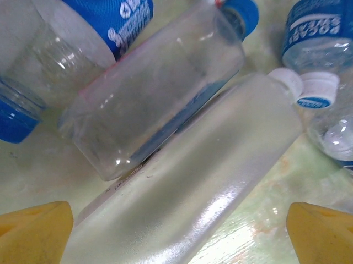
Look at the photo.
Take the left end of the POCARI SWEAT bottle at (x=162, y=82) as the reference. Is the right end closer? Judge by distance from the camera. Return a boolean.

false

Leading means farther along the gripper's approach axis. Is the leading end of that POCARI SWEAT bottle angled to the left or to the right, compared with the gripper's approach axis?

to the right

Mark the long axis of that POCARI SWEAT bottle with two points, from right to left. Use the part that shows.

(x=253, y=1) and (x=80, y=156)

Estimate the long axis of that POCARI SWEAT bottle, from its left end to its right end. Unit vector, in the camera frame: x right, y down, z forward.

[0.68, -0.69, 0.27]

